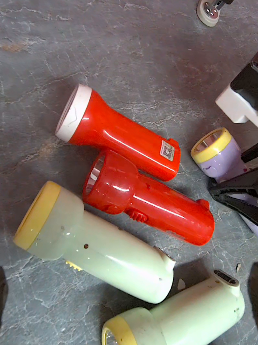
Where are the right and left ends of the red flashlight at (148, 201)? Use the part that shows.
(212, 234) and (89, 172)

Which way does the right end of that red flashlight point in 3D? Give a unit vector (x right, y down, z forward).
(0.83, 0.41, 0.39)

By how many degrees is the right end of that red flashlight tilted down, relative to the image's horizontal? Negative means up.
27

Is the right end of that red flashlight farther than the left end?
yes

